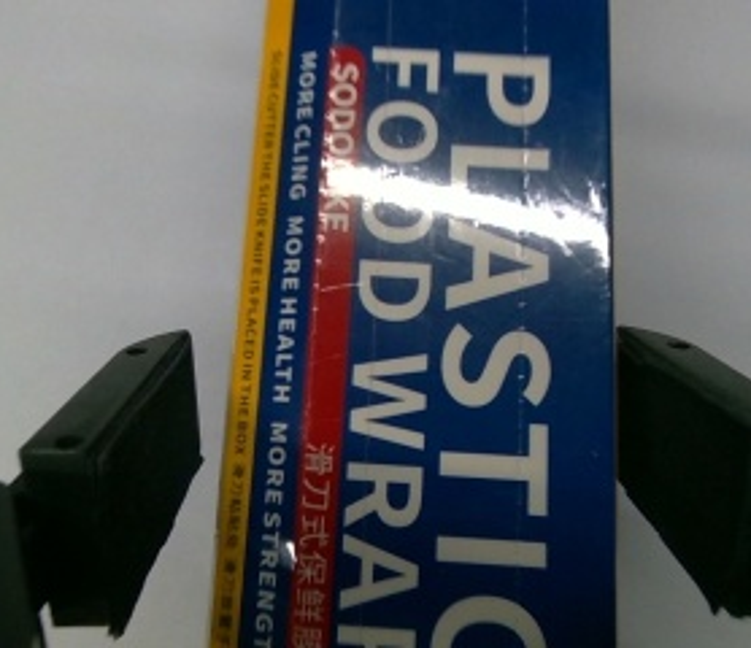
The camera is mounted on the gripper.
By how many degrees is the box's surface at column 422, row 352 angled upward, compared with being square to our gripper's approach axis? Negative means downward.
28
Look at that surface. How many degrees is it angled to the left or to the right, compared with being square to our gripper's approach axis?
6° left
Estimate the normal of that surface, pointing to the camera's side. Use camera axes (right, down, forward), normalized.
[-0.04, -0.18, -0.98]
